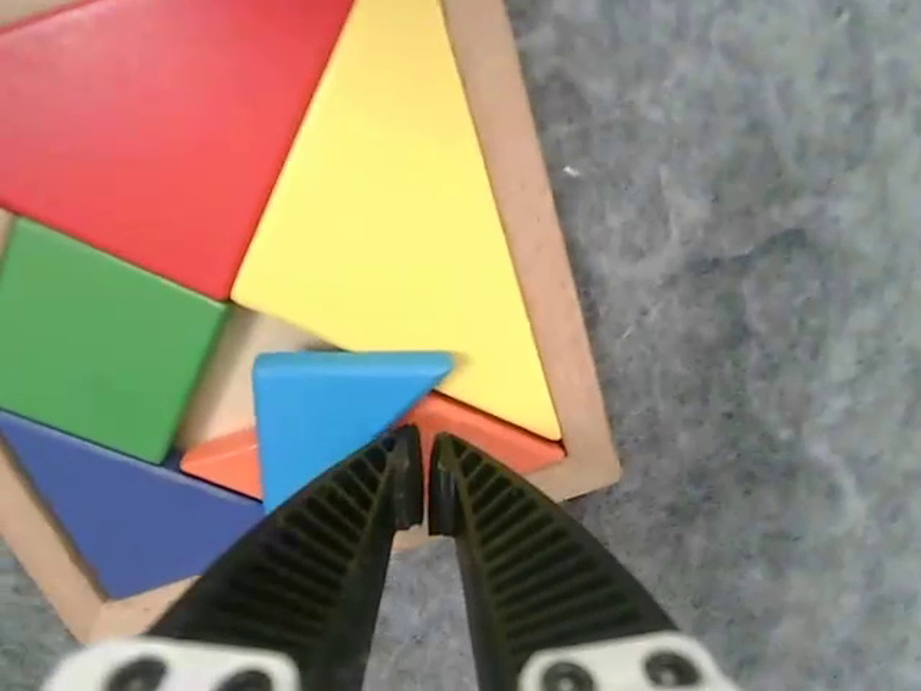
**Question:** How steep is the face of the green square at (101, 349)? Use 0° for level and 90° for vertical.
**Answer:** 3 degrees

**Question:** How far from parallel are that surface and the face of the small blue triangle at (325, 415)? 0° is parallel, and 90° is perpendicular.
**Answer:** 1 degree

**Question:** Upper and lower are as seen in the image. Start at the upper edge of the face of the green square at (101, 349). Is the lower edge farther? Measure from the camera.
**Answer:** Yes

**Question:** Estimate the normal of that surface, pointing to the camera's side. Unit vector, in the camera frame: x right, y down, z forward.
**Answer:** [0.05, 0.36, -0.93]

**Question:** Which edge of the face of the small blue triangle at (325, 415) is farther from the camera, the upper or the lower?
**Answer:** Lower

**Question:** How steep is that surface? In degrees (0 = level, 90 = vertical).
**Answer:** 2 degrees

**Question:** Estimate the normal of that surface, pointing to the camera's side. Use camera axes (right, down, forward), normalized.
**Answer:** [0.04, 0.34, -0.94]

